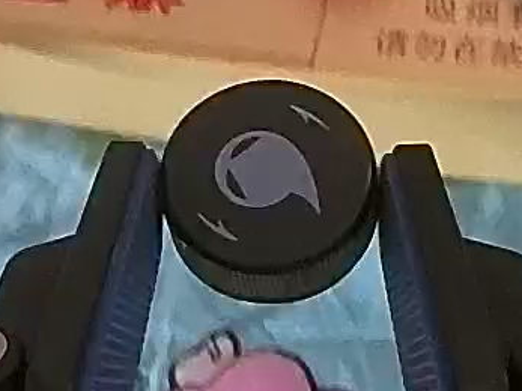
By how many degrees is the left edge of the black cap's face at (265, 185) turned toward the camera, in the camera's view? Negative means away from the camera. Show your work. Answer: Normal (right, down, forward): [-0.04, -0.36, -0.93]
Result: -2
